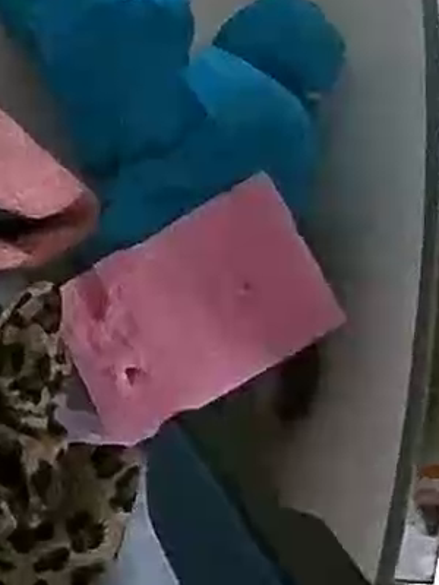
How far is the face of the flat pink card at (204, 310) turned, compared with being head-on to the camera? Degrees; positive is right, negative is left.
14

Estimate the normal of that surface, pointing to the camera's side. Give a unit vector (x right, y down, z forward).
[0.26, 0.01, -0.96]

